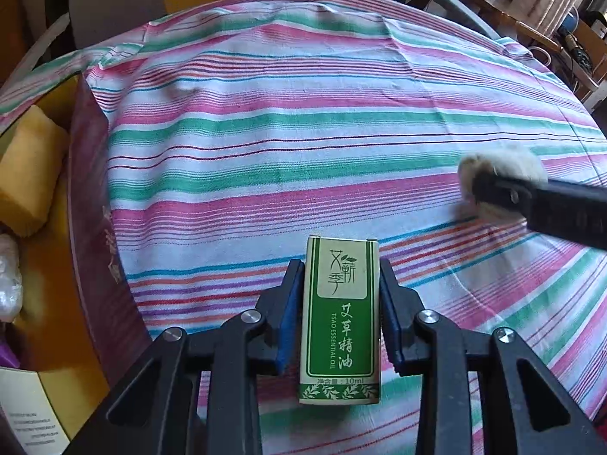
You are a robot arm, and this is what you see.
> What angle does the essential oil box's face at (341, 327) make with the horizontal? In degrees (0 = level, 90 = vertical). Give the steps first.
Normal (right, down, forward): x=-0.03, y=-0.45, z=-0.89
Up: x=0.08, y=-0.36, z=-0.93
Result: 8°
